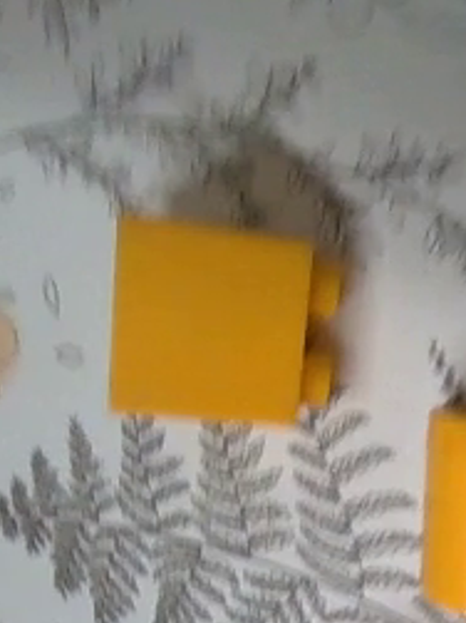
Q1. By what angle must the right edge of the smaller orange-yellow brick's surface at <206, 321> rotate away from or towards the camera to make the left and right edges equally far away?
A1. Turn it 3° towards the camera.

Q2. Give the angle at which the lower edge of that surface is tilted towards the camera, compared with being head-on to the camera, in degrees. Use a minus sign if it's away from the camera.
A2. -5

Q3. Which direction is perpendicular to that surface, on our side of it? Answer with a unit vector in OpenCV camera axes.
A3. (0.07, 0.07, -1.00)

